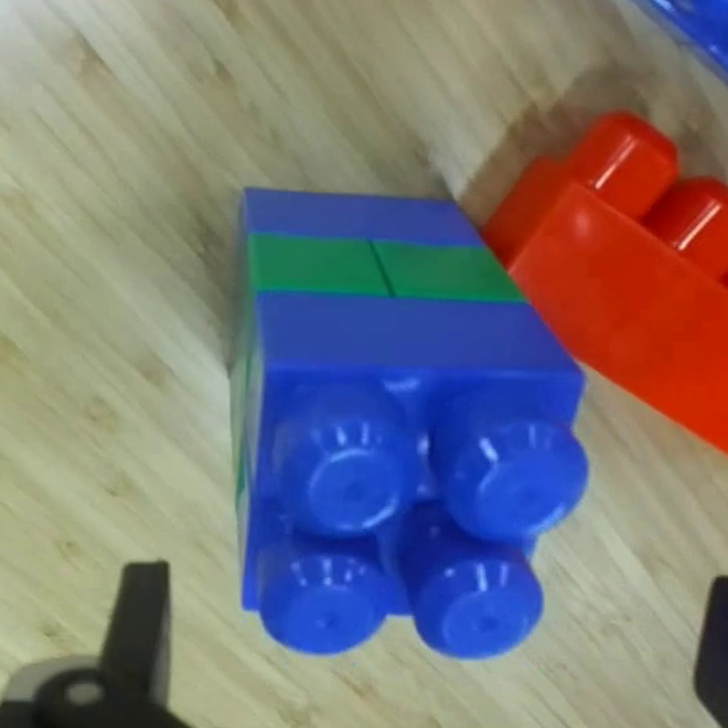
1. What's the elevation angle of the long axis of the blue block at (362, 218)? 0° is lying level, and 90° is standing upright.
4°
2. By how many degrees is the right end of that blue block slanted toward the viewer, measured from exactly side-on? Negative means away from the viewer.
-5
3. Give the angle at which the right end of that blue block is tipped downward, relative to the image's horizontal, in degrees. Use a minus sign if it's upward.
5
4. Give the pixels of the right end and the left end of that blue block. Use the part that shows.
(486, 228) and (241, 209)
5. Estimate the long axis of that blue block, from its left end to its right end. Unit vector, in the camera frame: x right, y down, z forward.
x=0.99, y=0.08, z=0.10
